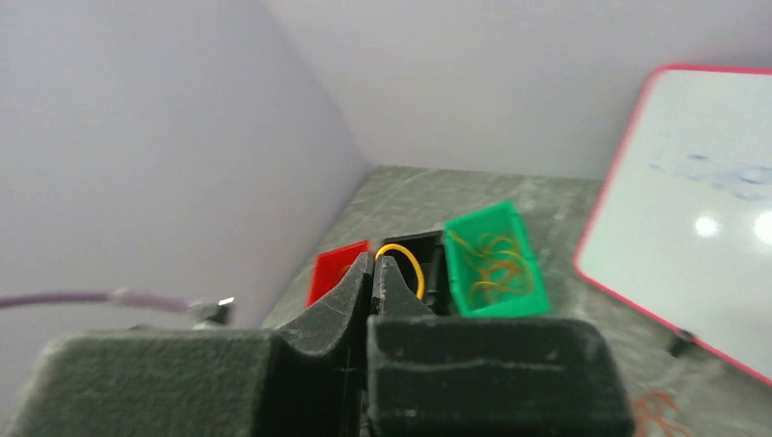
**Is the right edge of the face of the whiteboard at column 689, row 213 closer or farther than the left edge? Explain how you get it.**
Normal (right, down, forward): (-0.86, -0.08, -0.50)
Result: closer

